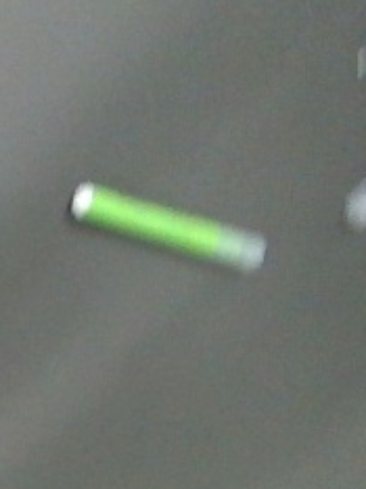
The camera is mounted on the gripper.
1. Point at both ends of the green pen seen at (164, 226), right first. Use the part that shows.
(264, 258) and (72, 198)
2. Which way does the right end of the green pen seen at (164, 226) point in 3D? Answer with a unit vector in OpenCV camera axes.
[0.77, 0.29, 0.57]
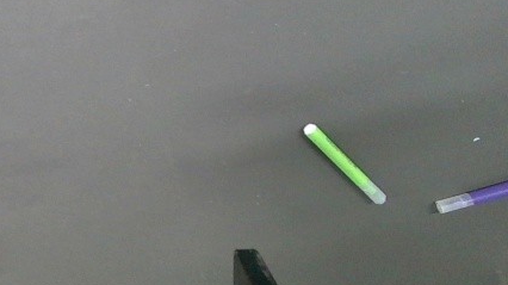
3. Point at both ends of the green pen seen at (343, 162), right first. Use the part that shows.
(384, 202) and (306, 125)
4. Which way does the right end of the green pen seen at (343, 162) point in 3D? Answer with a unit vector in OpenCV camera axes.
[0.67, 0.66, 0.34]
